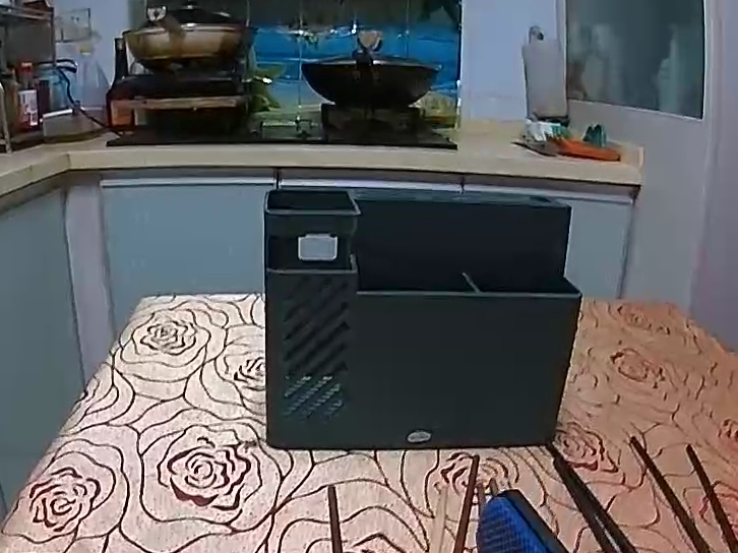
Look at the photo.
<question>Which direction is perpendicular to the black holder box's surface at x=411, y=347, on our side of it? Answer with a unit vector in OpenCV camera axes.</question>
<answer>x=0.10, y=0.32, z=-0.94</answer>
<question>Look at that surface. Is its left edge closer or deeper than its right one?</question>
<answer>closer</answer>
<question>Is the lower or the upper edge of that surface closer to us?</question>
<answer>upper</answer>
